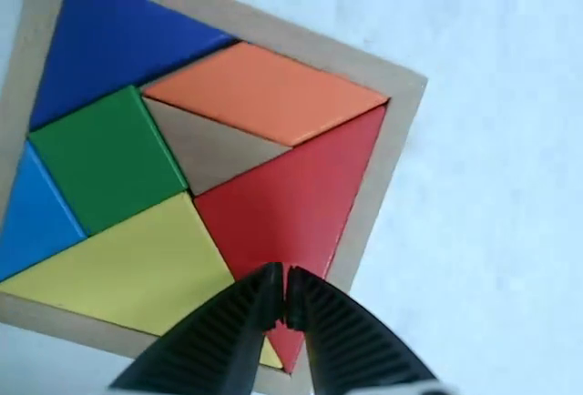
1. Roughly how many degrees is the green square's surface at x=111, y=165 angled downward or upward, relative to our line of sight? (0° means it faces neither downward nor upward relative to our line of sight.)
5° downward
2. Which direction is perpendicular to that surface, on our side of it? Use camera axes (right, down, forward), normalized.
(0.06, 0.15, -0.99)
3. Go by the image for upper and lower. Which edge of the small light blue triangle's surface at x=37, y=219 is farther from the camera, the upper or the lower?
the lower edge
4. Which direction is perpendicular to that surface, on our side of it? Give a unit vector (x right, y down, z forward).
(0.04, 0.13, -0.99)
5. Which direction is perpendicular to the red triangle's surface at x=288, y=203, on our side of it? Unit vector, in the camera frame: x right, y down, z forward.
(0.07, 0.15, -0.99)
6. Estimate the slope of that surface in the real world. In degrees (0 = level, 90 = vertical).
3°
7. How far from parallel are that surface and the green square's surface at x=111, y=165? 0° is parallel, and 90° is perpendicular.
1°
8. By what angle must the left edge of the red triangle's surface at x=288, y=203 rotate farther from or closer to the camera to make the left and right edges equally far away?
turn it 4° farther from the camera
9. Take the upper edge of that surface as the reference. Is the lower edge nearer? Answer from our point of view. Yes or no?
no
